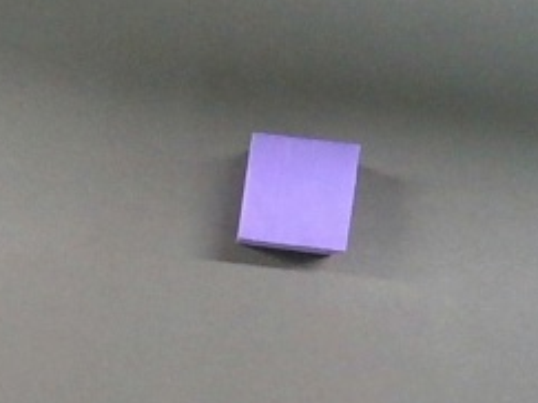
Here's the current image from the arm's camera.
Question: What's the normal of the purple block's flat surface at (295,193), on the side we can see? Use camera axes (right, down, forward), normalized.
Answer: (-0.02, -0.10, -0.99)

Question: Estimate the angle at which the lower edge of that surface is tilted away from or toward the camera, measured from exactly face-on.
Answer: 6° toward.

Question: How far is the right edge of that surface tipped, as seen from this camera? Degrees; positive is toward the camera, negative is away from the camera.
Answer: 0

